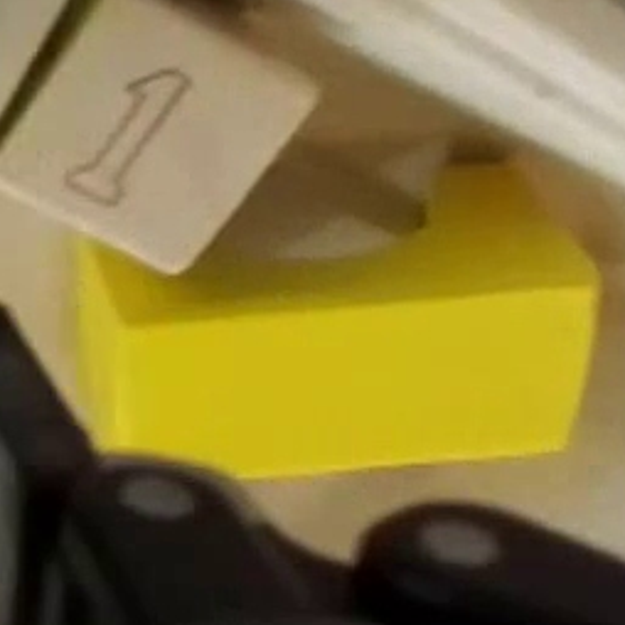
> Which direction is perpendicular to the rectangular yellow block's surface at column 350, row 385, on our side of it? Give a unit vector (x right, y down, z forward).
[0.30, 0.53, -0.79]
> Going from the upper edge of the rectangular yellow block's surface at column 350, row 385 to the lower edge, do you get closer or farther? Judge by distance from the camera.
Farther.
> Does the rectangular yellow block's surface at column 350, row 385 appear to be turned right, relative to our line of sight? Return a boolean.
True
